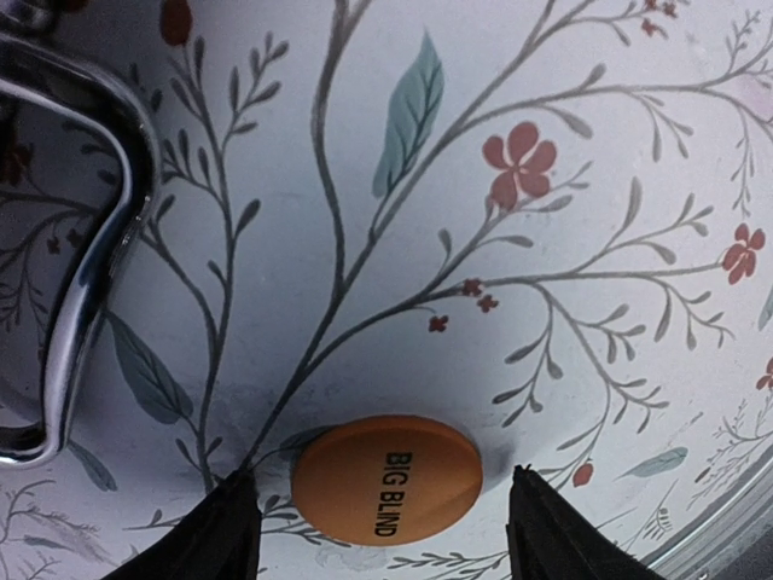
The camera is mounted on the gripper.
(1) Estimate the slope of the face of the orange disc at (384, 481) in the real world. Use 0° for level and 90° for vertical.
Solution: 1 degree.
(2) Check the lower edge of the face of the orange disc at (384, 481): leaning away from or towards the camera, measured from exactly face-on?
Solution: Away from the camera.
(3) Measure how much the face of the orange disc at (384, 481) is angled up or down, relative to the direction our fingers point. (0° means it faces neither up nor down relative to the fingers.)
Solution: Up by 5 degrees.
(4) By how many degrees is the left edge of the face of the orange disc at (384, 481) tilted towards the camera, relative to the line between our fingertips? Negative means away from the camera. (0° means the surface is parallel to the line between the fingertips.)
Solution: 5
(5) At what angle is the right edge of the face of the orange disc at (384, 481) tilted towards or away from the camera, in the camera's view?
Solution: Away from the camera by 7 degrees.
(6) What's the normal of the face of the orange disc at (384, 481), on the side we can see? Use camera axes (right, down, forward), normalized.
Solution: x=0.09, y=0.37, z=-0.93
